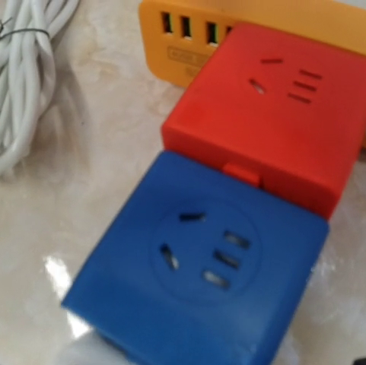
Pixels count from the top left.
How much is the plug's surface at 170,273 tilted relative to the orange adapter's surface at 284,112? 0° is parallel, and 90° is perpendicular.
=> 2°
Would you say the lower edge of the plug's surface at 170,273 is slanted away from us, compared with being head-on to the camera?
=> no
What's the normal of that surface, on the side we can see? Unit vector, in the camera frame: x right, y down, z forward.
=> x=-0.08, y=-0.50, z=-0.86
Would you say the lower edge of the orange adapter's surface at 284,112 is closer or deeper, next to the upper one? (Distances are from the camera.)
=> closer
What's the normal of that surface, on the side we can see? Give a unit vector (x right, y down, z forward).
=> x=-0.07, y=-0.53, z=-0.85
